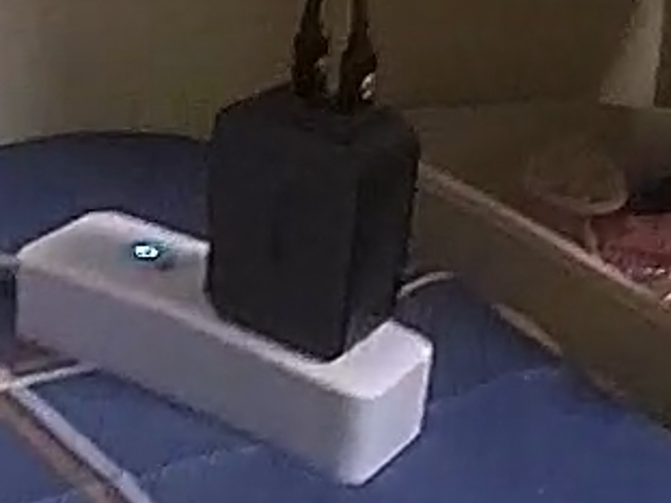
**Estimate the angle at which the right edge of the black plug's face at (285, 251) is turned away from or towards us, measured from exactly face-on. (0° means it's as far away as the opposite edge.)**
Towards by 26°.

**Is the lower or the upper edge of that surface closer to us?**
Upper.

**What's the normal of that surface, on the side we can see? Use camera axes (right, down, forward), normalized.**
[-0.39, 0.33, -0.86]

